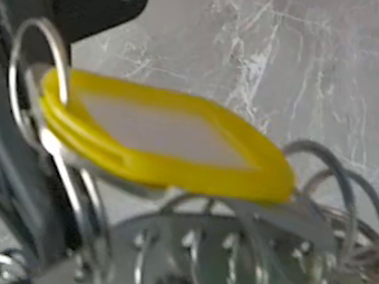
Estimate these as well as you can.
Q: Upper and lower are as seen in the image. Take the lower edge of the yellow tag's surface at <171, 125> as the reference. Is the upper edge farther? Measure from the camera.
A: yes
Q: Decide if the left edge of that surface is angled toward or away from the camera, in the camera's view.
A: toward
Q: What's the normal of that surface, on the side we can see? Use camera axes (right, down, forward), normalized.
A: [0.38, -0.71, -0.60]
